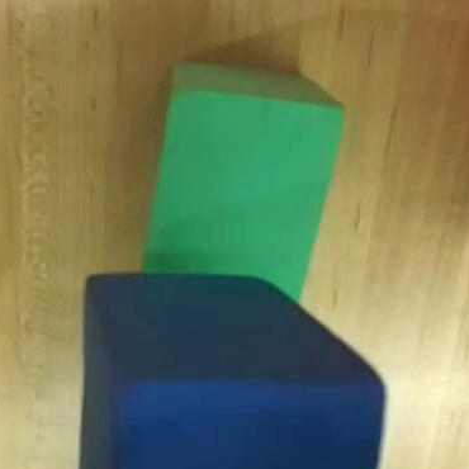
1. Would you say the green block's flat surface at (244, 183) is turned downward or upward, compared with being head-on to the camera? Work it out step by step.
Normal (right, down, forward): (0.04, 0.21, -0.98)
Result: Down
